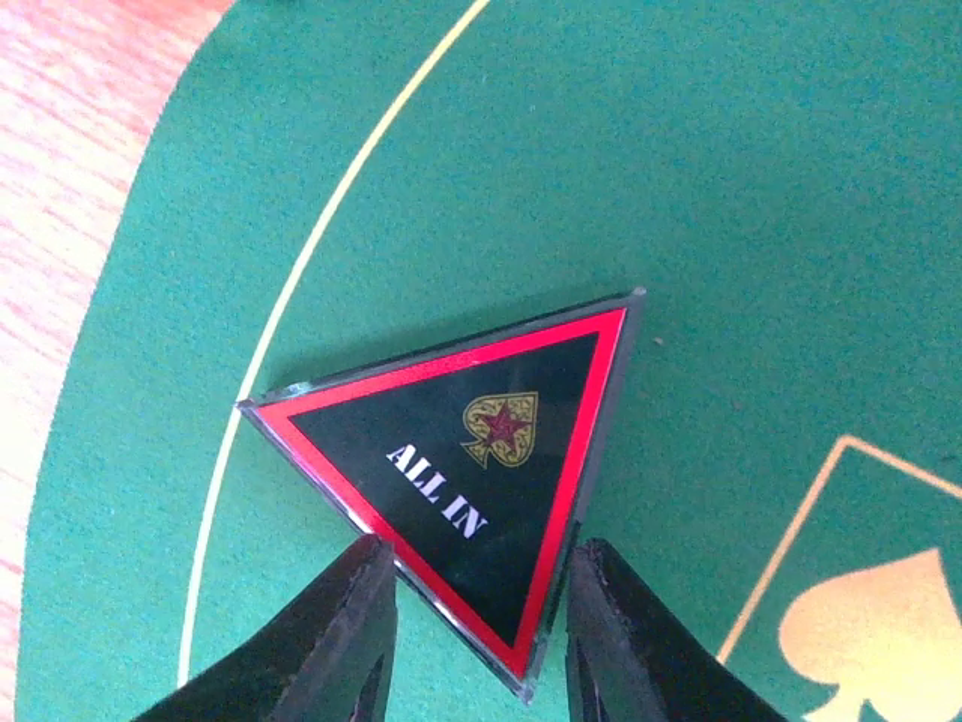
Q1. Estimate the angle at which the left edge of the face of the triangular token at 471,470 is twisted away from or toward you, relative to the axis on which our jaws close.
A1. away by 5°

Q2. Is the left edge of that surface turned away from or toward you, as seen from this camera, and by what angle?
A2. away by 7°

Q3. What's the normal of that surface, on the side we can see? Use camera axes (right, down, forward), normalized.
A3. (-0.10, 0.03, -0.99)

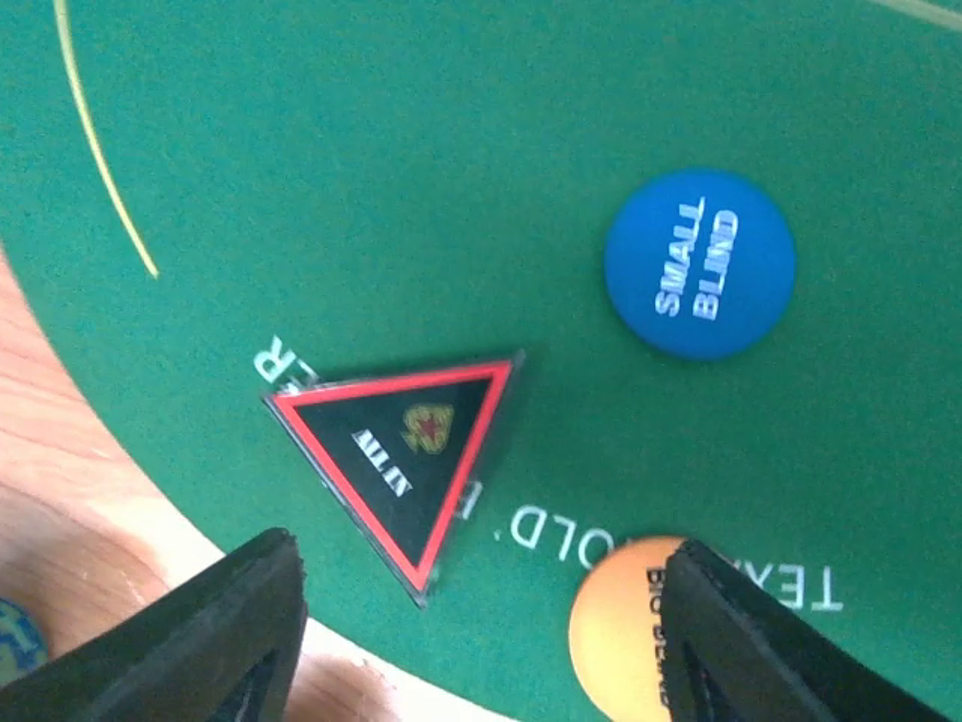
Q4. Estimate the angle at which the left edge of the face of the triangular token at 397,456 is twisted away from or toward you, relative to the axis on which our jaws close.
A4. toward by 1°

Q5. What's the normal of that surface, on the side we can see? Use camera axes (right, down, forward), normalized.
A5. (-0.01, -0.02, -1.00)

